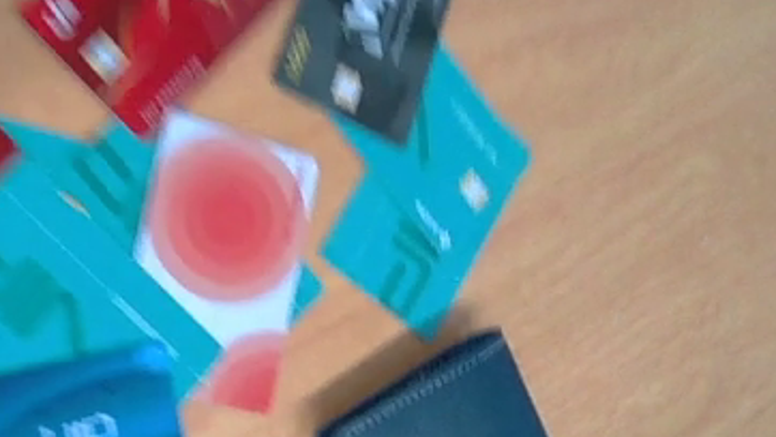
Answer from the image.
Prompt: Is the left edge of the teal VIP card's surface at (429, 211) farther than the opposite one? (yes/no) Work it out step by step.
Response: Normal (right, down, forward): [0.56, -0.14, -0.82]
Result: No.

